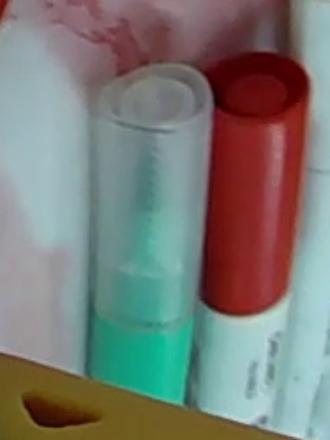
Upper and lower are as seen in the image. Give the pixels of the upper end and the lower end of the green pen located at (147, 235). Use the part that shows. (152, 65) and (134, 403)
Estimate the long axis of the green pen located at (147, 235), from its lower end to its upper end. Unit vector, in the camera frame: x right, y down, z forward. x=0.01, y=-0.82, z=-0.57
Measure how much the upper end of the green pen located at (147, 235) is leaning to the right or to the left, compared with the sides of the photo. 3° right.
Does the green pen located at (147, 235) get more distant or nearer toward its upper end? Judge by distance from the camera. Nearer.
